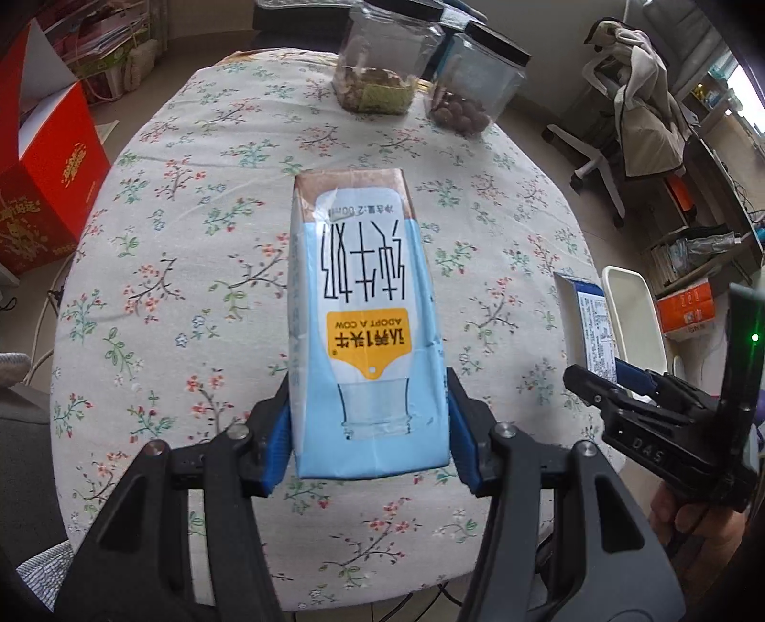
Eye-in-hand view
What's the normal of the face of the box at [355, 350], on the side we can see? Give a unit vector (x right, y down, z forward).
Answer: (0.11, -0.23, -0.97)
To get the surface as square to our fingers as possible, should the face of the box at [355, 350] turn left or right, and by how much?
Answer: turn it 3° left
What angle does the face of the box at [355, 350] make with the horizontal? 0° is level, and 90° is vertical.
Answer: 13°
